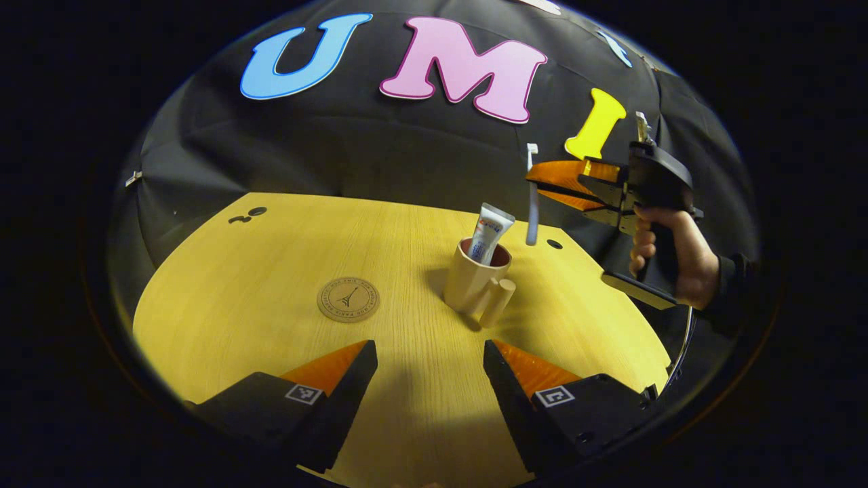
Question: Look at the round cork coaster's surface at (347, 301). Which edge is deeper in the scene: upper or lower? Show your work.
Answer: Normal (right, down, forward): (0.22, -0.80, -0.55)
Result: upper

